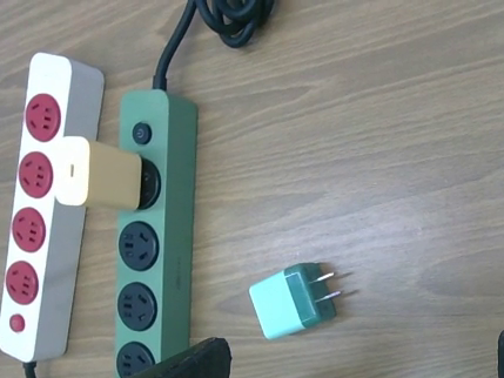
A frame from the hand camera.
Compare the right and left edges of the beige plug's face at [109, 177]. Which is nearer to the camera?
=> left
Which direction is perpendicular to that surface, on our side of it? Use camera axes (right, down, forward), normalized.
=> (0.84, 0.06, -0.55)
